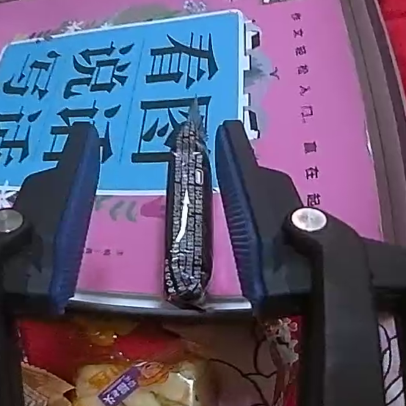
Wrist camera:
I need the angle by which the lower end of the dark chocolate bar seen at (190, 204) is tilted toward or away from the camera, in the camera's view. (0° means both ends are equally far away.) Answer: Toward by 19 deg
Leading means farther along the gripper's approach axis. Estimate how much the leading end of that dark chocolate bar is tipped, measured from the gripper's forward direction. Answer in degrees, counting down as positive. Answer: -34
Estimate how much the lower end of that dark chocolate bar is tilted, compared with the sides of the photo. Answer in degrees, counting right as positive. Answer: 0
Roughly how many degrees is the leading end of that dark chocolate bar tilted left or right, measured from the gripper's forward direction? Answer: Right by 2 deg
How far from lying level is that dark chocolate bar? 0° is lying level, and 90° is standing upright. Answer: 4 deg
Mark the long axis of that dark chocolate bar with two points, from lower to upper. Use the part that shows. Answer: (189, 308) and (190, 98)
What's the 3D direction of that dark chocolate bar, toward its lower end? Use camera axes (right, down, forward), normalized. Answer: (0.02, 0.95, -0.30)
